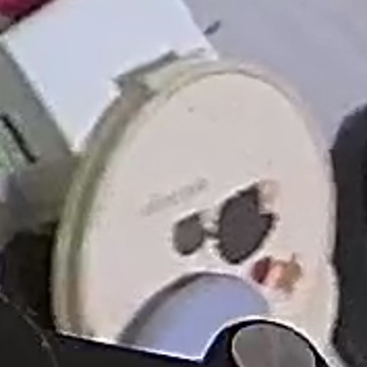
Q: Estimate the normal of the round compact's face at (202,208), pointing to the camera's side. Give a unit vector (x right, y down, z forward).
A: x=0.68, y=0.01, z=-0.73
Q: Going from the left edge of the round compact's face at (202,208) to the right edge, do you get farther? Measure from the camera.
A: yes
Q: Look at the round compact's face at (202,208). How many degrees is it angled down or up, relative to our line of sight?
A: down by 2°
